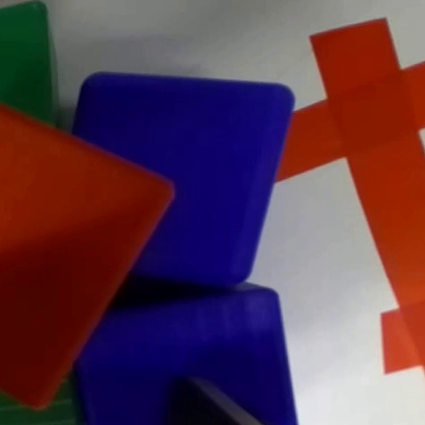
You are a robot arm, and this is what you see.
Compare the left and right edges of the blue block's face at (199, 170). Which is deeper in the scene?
the right edge
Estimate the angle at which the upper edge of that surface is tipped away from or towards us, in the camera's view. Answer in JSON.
{"direction": "away", "degrees": 5}
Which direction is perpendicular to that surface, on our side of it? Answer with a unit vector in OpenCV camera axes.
[0.17, -0.03, -0.98]
